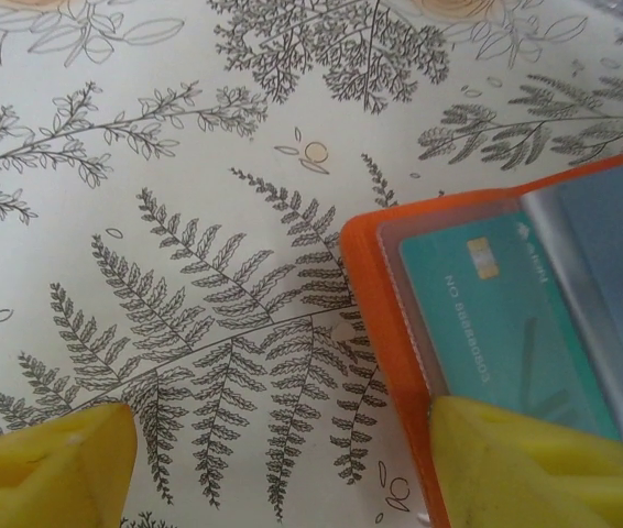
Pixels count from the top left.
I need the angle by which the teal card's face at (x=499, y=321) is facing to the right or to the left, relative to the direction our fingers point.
17° right

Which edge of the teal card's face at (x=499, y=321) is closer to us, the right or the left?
left

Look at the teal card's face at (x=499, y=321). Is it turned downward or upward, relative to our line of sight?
up

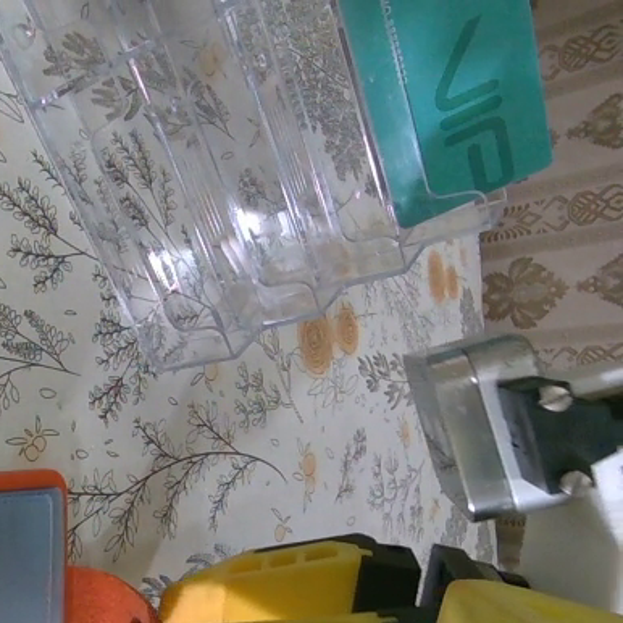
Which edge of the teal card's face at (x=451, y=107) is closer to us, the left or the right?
left

